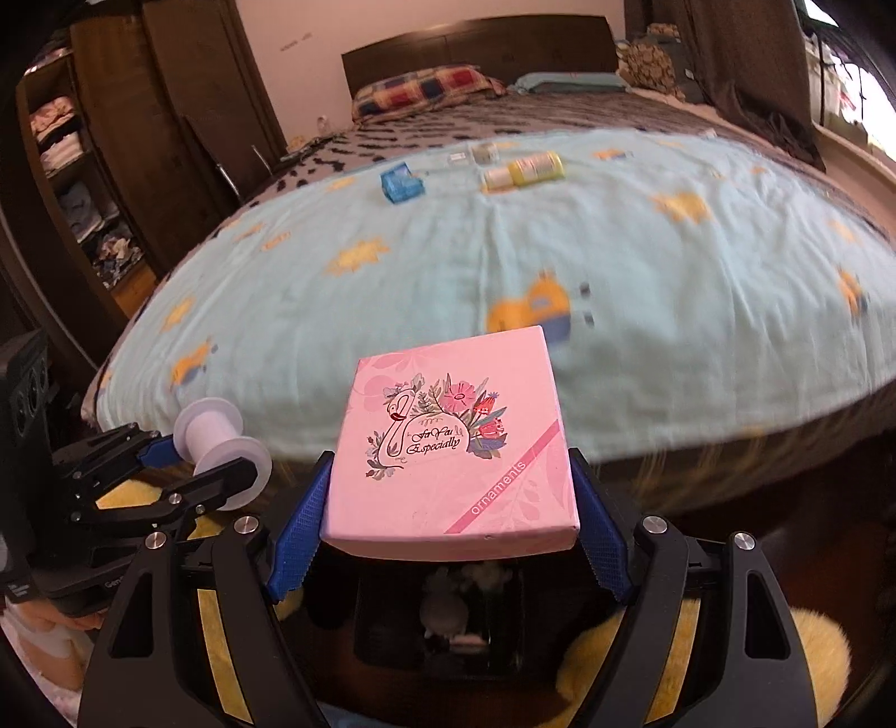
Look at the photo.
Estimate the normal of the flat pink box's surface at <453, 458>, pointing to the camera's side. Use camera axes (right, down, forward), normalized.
x=-0.23, y=-0.66, z=-0.72

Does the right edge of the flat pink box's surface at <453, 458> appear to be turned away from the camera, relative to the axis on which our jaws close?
No

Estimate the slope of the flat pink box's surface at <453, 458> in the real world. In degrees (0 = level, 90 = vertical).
1°

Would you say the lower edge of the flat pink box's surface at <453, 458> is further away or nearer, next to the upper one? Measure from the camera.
Nearer

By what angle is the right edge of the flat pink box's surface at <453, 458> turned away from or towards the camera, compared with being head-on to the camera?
14° towards

